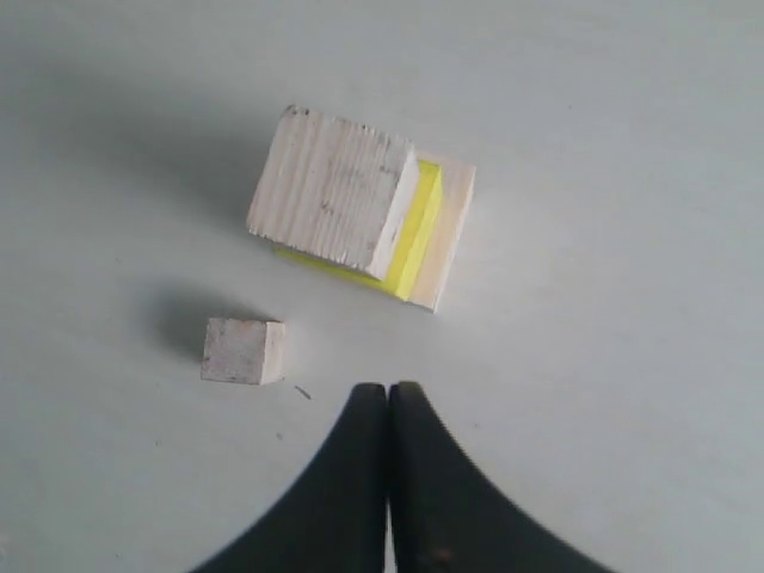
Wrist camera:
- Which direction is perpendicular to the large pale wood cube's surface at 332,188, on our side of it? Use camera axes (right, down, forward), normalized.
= x=-0.14, y=-0.02, z=-0.99
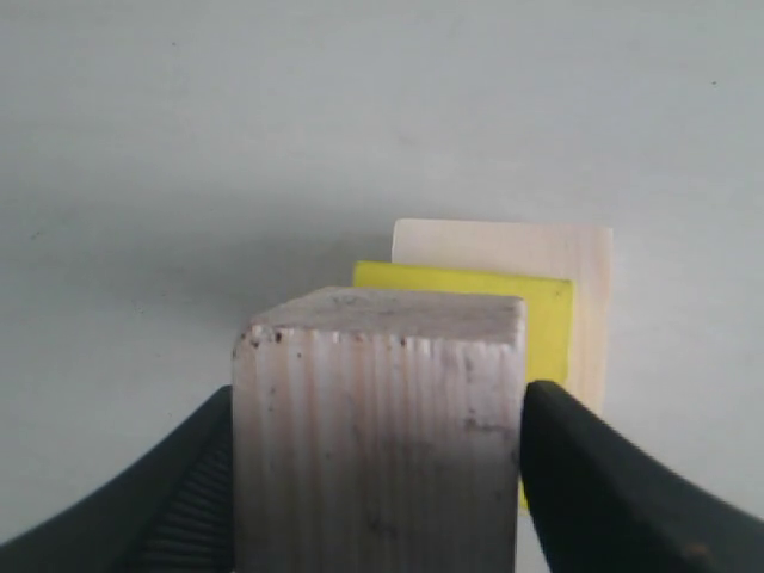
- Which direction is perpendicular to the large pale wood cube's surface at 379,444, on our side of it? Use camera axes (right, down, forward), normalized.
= x=-0.20, y=0.18, z=-0.96
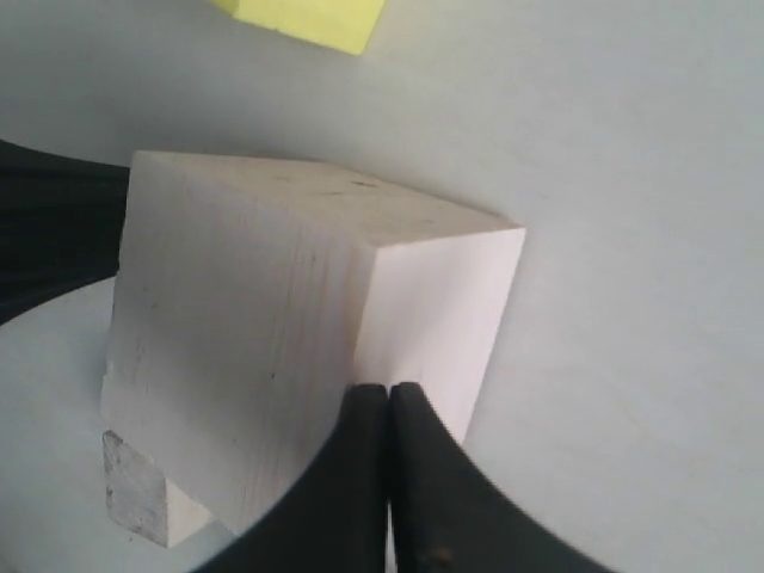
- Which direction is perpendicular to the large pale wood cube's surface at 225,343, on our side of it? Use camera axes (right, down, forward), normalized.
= x=-0.56, y=0.10, z=-0.82
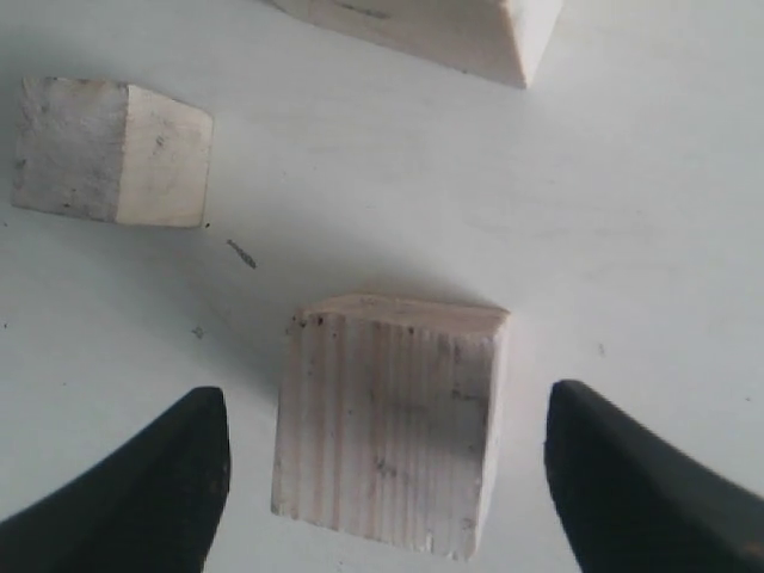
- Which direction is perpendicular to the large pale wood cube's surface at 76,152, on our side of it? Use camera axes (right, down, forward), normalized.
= x=-0.30, y=0.07, z=-0.95
